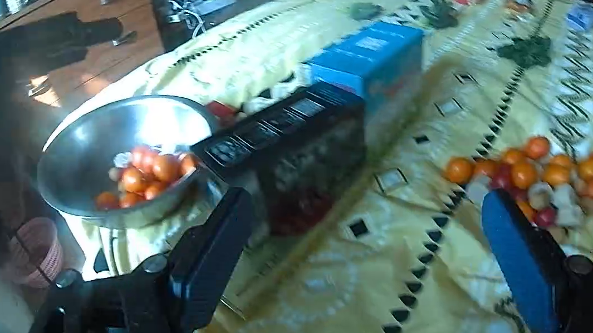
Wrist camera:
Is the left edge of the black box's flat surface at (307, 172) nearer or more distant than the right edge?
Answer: Nearer
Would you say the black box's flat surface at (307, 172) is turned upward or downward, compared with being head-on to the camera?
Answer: Down
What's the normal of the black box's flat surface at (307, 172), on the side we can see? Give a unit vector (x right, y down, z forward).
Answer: x=0.70, y=0.41, z=-0.58
